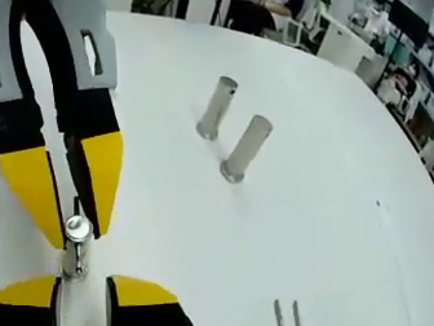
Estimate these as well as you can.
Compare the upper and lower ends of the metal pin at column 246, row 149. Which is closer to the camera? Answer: upper
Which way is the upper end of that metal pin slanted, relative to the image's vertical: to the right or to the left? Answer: right
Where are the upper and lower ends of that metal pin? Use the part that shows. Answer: column 265, row 118 and column 226, row 179
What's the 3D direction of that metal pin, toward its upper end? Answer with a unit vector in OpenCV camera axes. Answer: x=0.43, y=-0.64, z=-0.64
